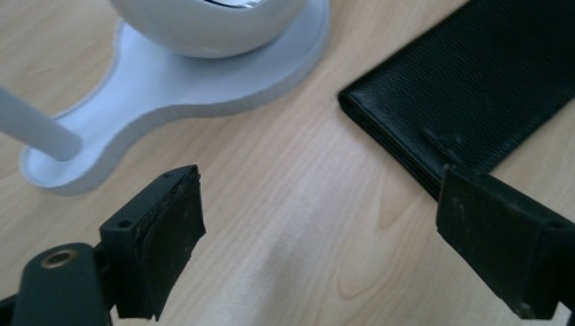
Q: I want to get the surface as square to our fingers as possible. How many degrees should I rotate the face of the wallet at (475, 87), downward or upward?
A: turn it 38° downward
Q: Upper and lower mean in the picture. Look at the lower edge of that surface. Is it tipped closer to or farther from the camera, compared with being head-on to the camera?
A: closer to the camera
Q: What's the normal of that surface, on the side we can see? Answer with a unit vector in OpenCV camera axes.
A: x=-0.03, y=-0.33, z=-0.94
